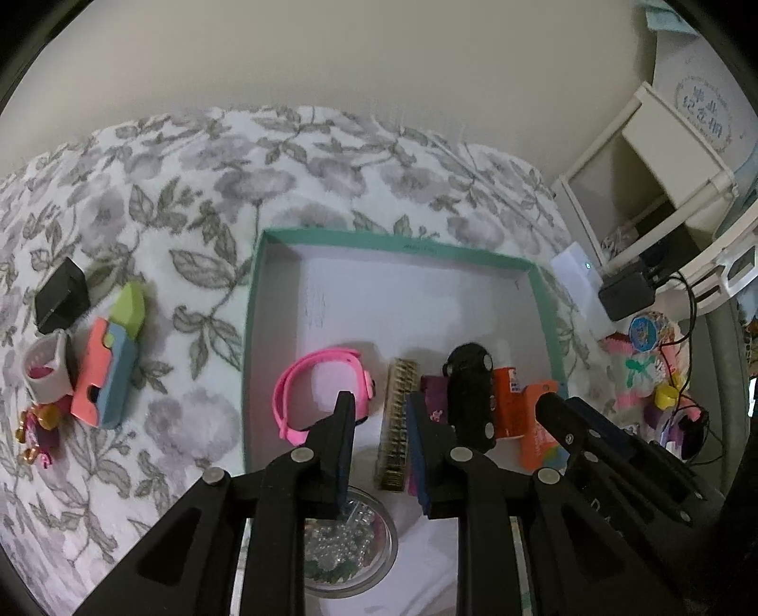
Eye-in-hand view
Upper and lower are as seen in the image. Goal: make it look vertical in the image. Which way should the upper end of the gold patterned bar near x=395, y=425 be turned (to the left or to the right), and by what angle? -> Turn it left by 6°
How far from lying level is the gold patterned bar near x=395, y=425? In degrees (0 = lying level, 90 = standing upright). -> 1°
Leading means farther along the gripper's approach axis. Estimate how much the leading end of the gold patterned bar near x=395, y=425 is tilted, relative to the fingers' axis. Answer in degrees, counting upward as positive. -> 51
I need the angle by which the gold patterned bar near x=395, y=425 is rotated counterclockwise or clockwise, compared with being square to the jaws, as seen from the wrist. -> CW by 8°
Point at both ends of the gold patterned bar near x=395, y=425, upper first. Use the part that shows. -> x=401, y=358 and x=388, y=491
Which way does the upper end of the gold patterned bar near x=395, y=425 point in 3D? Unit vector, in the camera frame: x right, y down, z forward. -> x=0.10, y=-0.88, z=0.45
